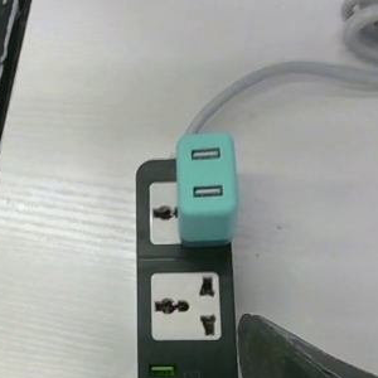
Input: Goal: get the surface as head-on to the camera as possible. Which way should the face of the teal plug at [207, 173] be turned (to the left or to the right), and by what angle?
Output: Turn it left by 2 degrees
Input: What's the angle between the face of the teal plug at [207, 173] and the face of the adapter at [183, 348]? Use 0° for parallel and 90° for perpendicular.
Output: 3 degrees
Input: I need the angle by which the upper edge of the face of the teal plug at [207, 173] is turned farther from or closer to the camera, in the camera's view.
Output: Farther by 25 degrees
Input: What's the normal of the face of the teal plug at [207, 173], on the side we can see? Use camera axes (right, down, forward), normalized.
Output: (0.00, -0.39, -0.92)
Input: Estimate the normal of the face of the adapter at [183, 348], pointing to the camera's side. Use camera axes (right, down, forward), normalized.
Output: (0.04, -0.36, -0.93)
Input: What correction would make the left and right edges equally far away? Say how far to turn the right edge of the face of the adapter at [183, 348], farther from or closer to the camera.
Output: Turn it closer to the camera by 2 degrees
